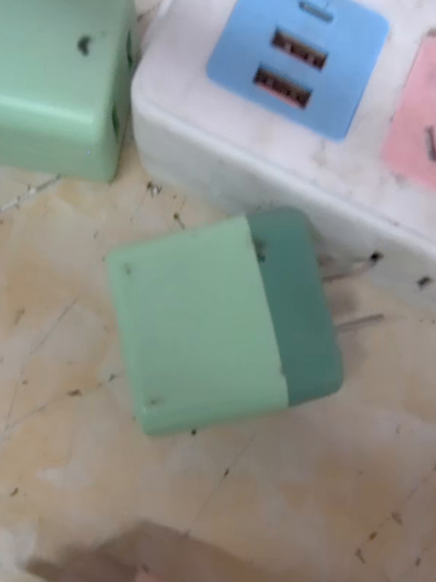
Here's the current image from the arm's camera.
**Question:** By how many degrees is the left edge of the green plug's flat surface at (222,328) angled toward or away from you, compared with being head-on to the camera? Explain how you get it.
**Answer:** Normal (right, down, forward): x=0.03, y=-0.28, z=-0.96
Result: Toward me by 2°

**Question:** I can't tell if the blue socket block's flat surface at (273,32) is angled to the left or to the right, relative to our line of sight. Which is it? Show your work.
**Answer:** Normal (right, down, forward): x=0.09, y=-0.29, z=-0.95
Result: To the right

